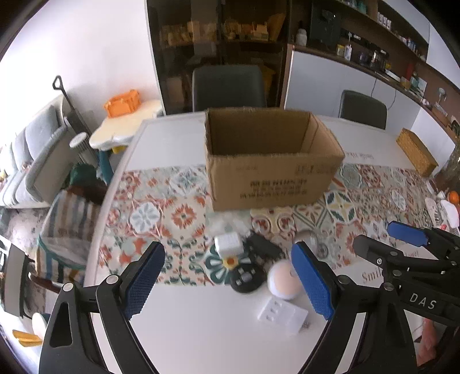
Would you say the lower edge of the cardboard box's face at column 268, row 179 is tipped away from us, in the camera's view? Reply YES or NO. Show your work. Normal (right, down, forward): x=0.07, y=0.80, z=-0.60
Result: YES
